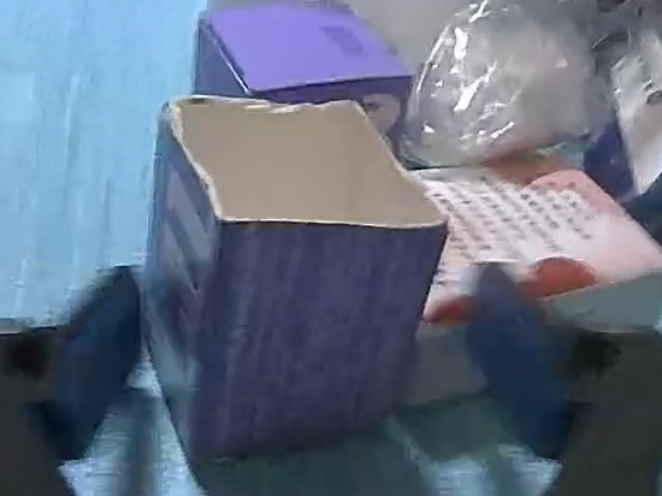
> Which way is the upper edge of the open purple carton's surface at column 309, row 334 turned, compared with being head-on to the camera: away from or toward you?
toward
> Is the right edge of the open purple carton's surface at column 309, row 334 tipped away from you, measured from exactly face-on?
yes
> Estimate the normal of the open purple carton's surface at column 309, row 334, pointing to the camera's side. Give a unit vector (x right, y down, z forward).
x=0.27, y=0.65, z=-0.70
